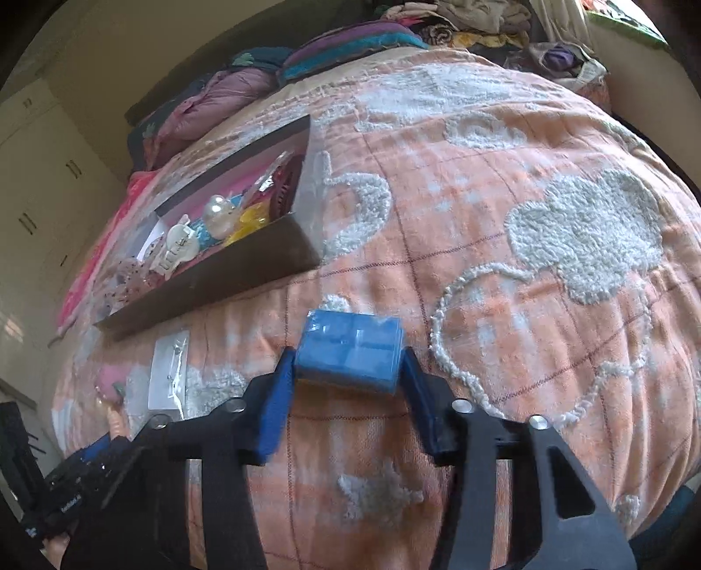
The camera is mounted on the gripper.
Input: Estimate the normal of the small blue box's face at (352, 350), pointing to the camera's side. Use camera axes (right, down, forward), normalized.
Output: (-0.16, -0.66, -0.73)
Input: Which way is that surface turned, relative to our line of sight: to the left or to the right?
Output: left
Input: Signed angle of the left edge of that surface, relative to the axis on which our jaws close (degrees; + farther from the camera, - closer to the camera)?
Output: 10
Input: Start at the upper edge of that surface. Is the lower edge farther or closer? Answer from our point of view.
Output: closer
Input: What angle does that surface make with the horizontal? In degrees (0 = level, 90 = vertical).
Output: 14°
